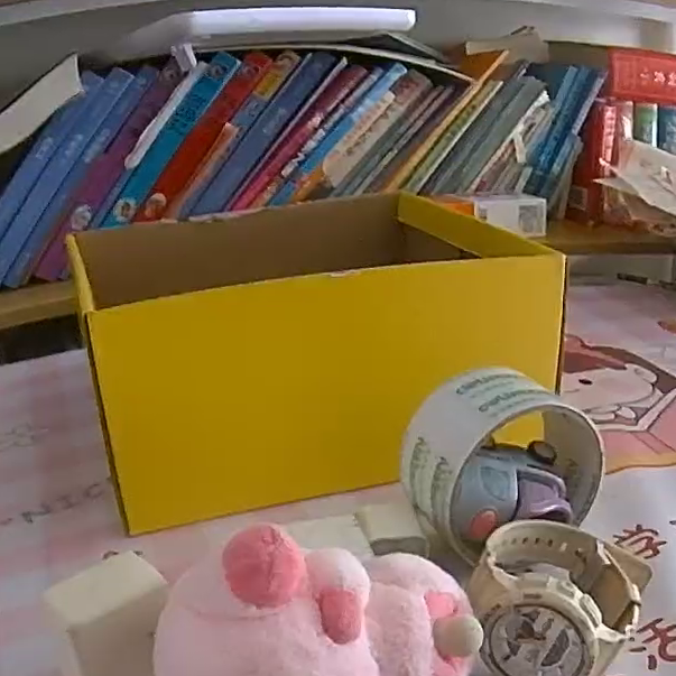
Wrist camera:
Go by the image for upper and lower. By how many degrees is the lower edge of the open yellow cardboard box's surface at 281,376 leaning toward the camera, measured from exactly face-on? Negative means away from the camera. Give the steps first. Normal (right, down, forward): (0.32, 0.31, -0.89)
Result: -21
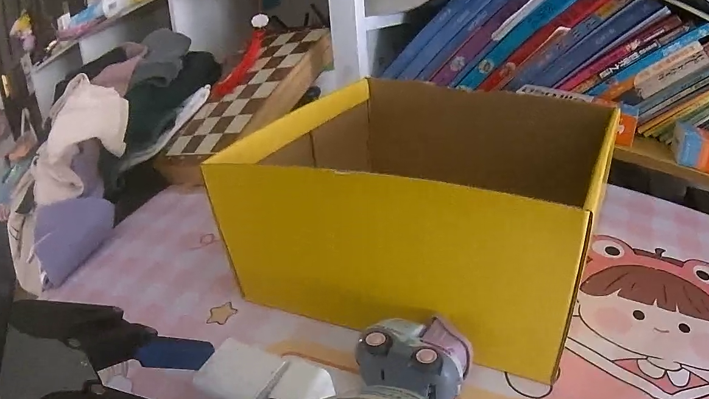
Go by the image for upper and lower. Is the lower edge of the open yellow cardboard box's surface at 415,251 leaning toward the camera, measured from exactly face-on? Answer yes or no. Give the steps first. Normal (right, down, forward): (-0.50, 0.46, -0.74)
Result: no
